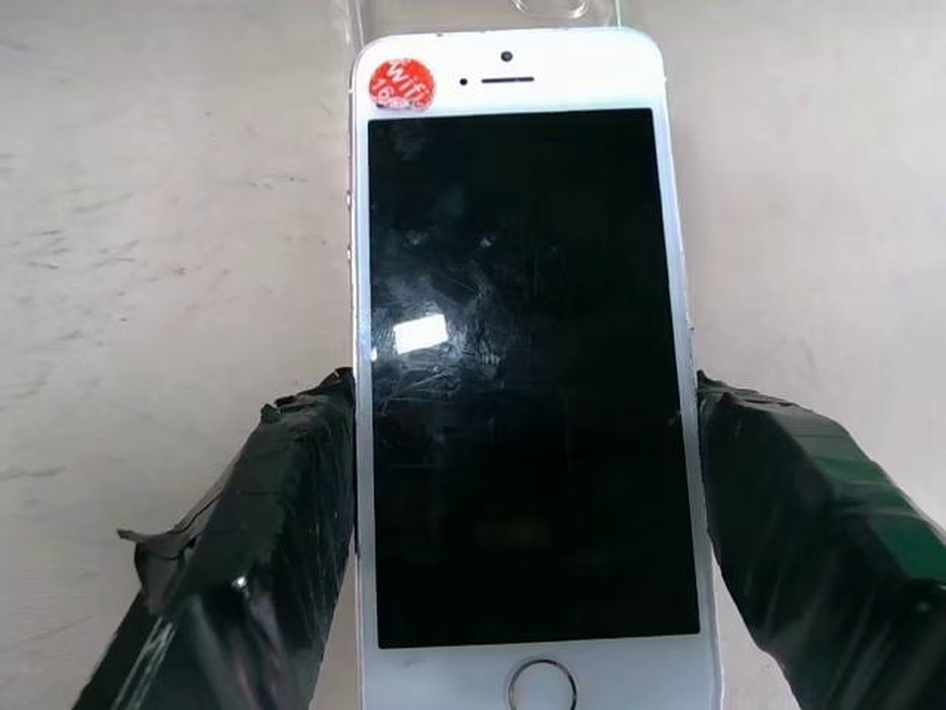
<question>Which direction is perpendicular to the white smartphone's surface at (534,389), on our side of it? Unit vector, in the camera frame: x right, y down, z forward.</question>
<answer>[0.02, -0.15, -0.99]</answer>
